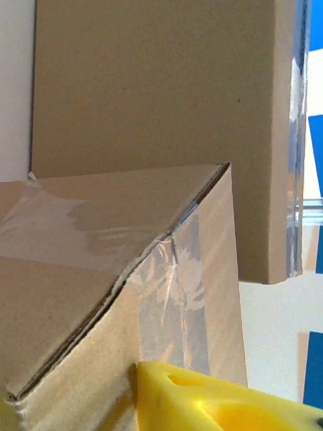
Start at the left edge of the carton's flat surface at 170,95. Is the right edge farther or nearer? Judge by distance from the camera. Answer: Nearer.
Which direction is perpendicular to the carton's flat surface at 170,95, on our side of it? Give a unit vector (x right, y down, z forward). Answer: [-0.36, -0.04, -0.93]
